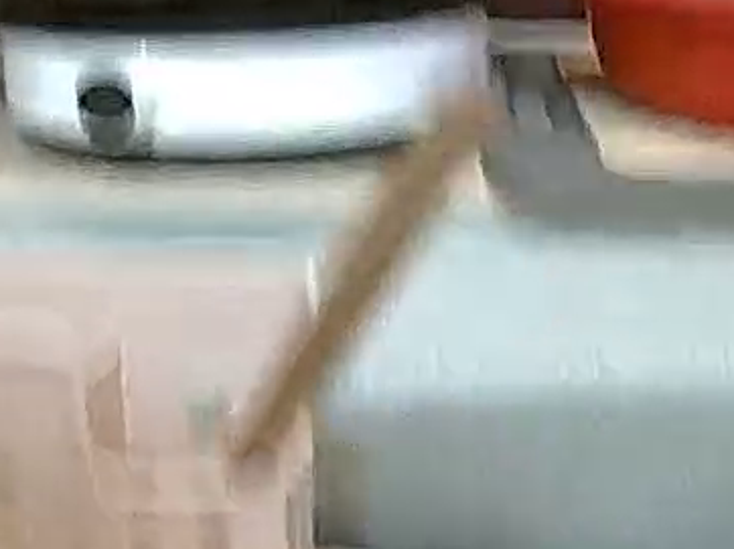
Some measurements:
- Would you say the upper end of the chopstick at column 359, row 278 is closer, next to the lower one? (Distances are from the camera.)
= Yes.
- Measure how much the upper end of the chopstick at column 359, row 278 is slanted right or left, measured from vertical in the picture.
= Right by 32 deg.
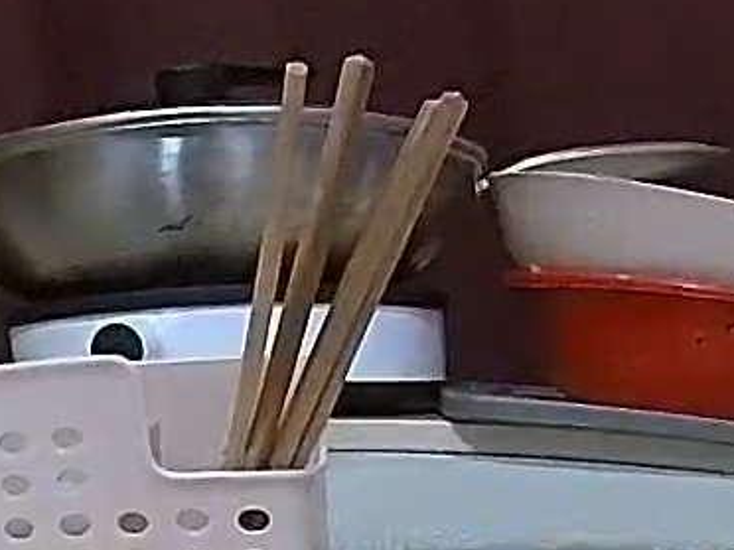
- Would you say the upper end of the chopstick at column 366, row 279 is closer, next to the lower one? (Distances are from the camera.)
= Yes.
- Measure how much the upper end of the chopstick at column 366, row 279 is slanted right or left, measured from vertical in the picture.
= Right by 24 deg.
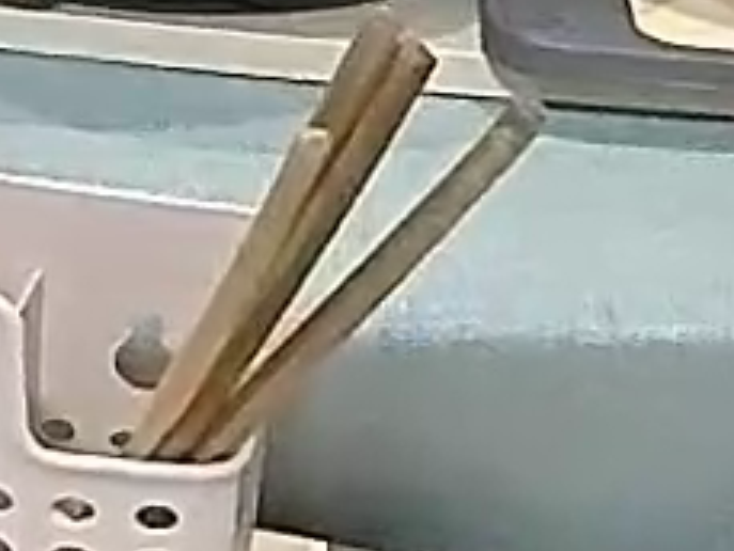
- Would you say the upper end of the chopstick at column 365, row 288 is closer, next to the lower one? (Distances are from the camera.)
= Yes.
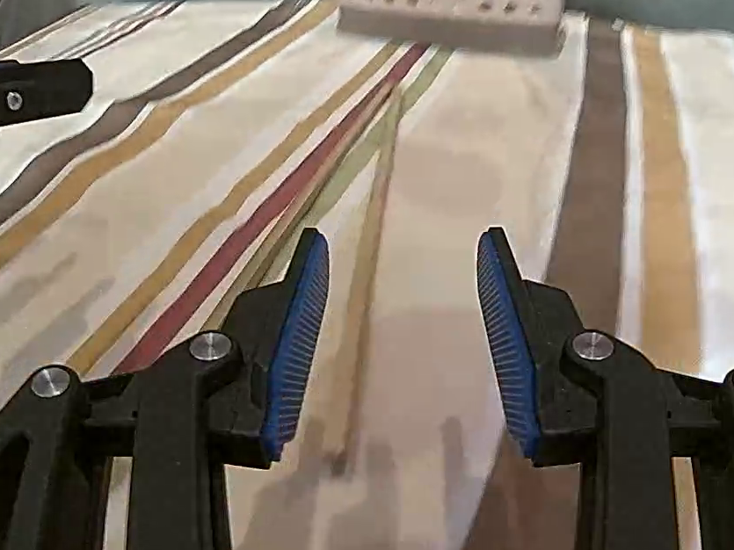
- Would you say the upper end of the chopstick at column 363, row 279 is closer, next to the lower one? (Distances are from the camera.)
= No.
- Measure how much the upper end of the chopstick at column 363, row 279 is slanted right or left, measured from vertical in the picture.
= Right by 10 deg.
